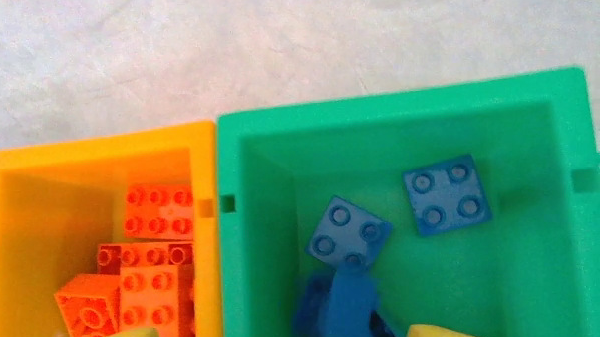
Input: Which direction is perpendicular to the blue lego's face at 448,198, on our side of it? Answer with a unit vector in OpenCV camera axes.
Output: x=-0.25, y=-0.09, z=-0.96
